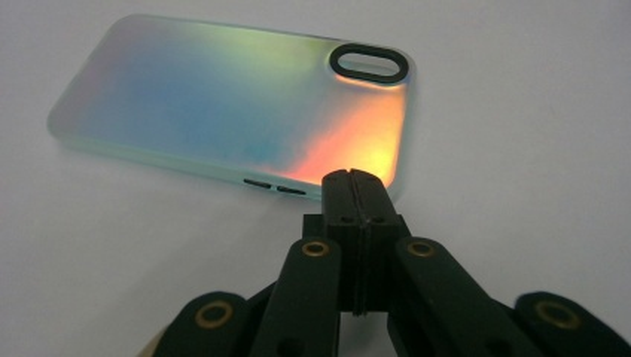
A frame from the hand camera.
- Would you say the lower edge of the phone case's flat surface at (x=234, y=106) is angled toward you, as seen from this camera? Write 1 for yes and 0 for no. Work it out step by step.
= Normal (right, down, forward): (-0.06, -0.43, -0.90)
Result: 1
